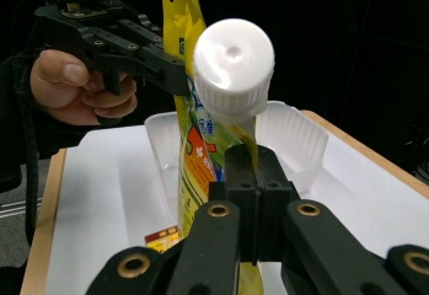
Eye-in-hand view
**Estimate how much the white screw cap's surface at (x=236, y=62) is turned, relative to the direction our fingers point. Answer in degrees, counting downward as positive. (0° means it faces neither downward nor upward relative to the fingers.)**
-29

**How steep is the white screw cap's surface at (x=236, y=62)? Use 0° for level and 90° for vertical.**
44 degrees

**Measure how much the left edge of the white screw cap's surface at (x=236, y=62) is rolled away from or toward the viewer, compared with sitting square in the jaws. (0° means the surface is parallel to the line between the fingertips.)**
toward by 3 degrees

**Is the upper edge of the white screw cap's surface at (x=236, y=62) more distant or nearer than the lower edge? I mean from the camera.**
more distant

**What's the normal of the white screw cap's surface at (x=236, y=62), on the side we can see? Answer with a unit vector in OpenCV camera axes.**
(0.02, -0.20, -0.98)

